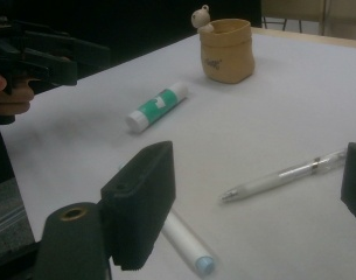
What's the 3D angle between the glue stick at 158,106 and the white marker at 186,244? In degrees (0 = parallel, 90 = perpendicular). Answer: 74 degrees
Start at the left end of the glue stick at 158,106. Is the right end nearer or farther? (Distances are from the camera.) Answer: farther
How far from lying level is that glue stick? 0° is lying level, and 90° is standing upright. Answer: 1 degree
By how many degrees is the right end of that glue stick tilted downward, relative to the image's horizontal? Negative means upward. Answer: -36
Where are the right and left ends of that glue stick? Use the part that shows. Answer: 185,86 and 130,126
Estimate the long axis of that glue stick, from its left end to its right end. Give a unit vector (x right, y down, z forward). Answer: [0.64, -0.59, 0.50]
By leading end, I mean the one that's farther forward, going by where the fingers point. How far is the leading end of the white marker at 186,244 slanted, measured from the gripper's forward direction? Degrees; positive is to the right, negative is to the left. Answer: -41
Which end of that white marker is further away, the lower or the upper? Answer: upper
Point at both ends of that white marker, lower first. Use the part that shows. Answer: 210,272 and 163,218
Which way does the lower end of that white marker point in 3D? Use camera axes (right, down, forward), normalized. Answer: [0.49, 0.31, -0.82]
